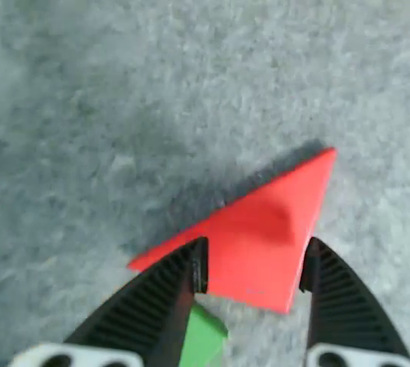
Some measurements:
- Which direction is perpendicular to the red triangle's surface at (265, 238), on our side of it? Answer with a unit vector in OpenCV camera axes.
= [-0.17, 0.05, -0.98]
